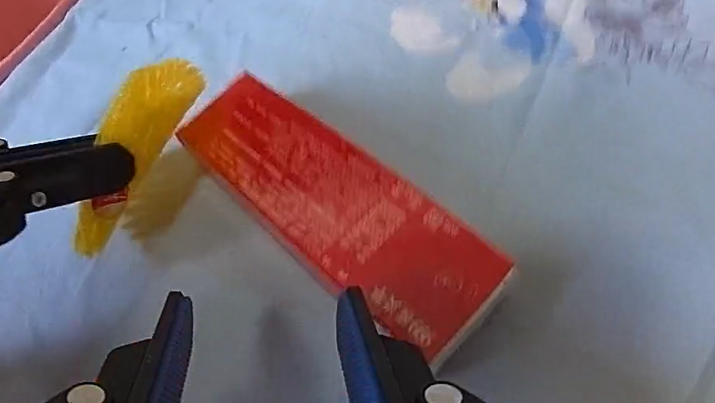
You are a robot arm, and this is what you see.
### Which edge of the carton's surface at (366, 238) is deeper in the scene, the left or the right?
left

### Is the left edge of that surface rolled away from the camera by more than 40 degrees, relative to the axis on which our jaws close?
no

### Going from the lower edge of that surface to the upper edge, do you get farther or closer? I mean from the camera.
farther

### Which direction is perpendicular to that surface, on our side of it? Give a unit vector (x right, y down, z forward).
[-0.19, -0.48, -0.86]

